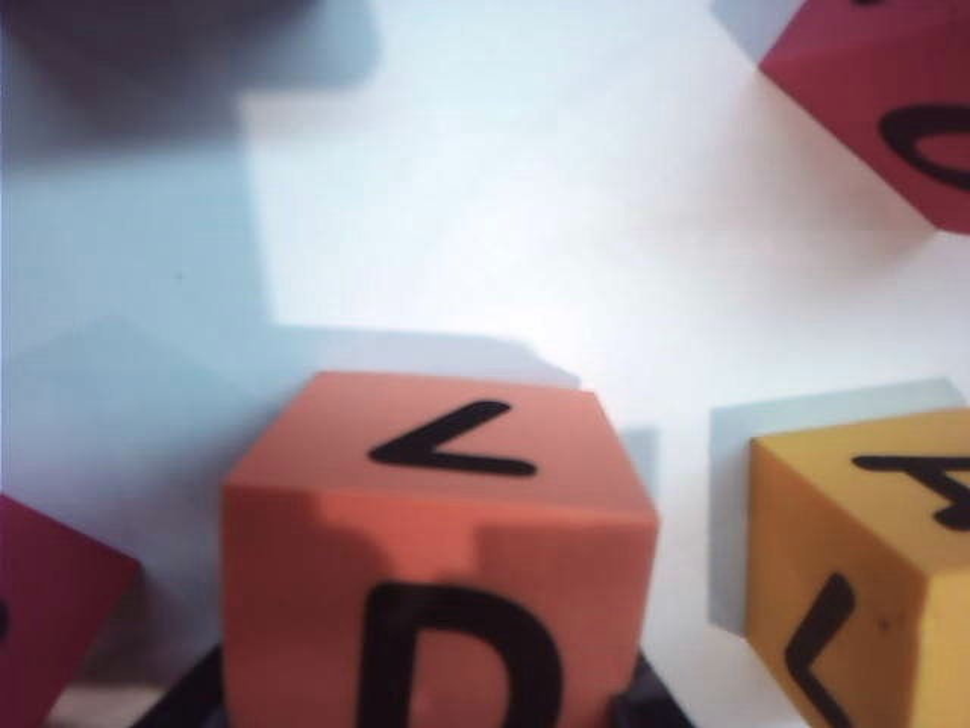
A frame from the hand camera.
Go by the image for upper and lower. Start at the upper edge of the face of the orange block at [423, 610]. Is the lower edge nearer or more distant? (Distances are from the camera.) More distant
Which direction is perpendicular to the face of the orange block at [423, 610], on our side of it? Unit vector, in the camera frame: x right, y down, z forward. [0.03, 0.27, -0.96]
